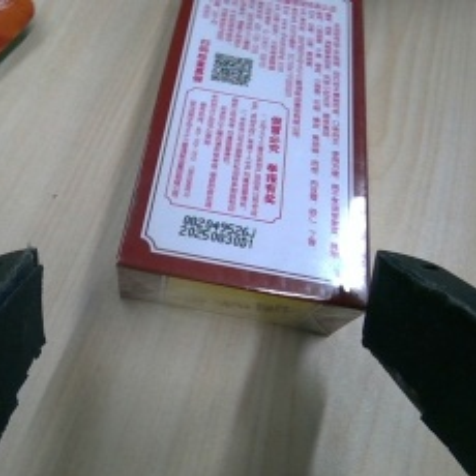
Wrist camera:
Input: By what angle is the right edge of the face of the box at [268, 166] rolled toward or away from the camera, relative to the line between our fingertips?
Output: away from the camera by 4 deg
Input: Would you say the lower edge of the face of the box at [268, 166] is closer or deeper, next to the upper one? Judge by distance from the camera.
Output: closer
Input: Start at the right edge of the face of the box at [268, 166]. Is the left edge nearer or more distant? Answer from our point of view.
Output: nearer
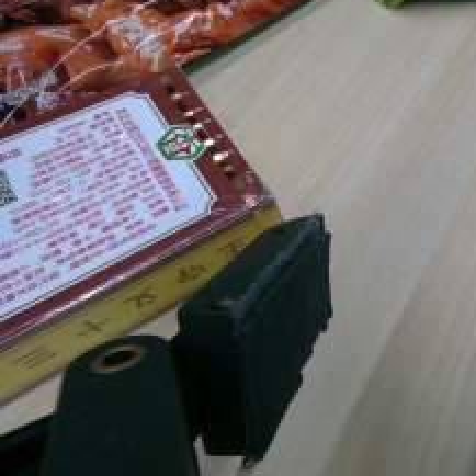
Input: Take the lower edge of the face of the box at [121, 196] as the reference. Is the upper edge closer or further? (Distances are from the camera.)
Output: further
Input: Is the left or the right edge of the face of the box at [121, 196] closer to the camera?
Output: the right edge
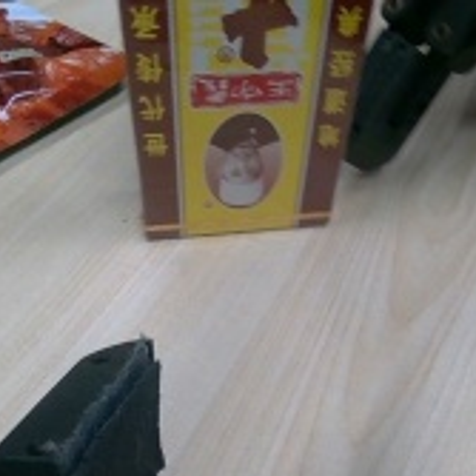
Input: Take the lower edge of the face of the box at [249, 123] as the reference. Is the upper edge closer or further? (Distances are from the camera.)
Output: closer
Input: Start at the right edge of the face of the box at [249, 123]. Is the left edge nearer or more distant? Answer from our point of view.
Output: nearer
